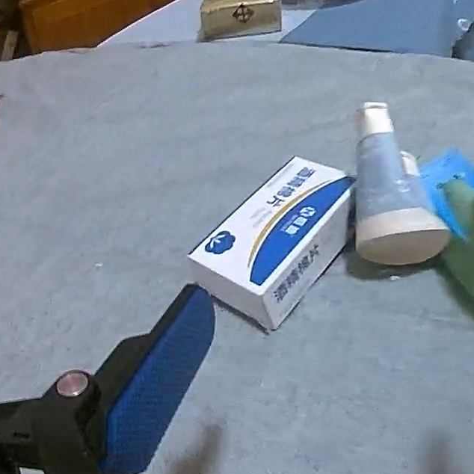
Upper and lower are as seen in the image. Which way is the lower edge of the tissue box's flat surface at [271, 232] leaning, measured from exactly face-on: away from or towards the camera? Towards.
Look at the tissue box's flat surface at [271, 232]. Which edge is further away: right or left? Left.
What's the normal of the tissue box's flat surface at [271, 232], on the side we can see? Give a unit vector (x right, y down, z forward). (-0.24, -0.70, -0.67)
